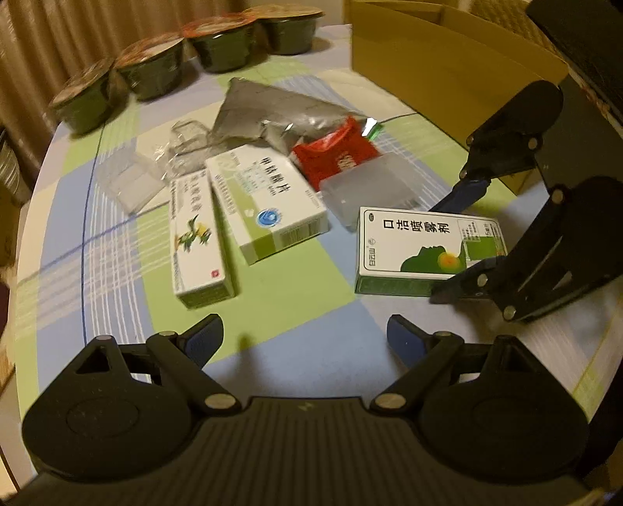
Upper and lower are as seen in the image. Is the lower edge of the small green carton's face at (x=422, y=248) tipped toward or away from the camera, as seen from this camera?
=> toward
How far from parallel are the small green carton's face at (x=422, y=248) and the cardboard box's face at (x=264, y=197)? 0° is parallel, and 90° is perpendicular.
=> 6 degrees
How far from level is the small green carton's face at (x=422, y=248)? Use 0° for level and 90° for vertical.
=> 4 degrees
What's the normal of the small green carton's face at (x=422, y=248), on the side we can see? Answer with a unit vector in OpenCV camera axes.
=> (-0.05, -0.47, -0.88)
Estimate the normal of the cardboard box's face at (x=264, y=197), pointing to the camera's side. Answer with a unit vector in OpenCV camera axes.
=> (-0.04, -0.55, -0.83)
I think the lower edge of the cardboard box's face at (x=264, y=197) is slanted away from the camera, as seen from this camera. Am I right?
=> no
